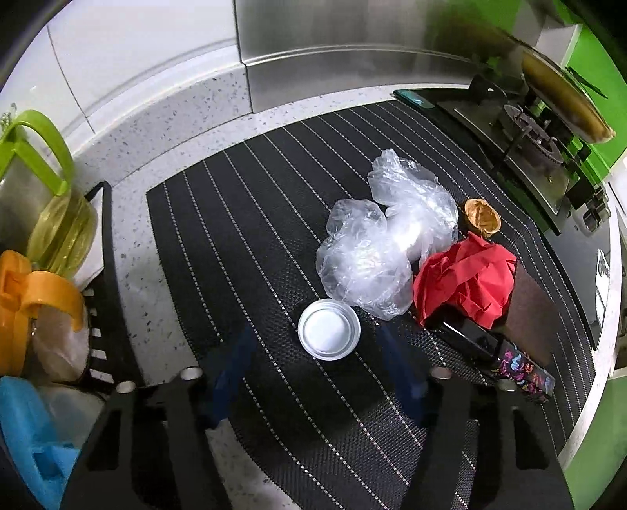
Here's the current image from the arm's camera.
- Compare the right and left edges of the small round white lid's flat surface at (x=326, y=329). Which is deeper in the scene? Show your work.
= Normal (right, down, forward): (0.13, -0.26, -0.96)
Result: the right edge
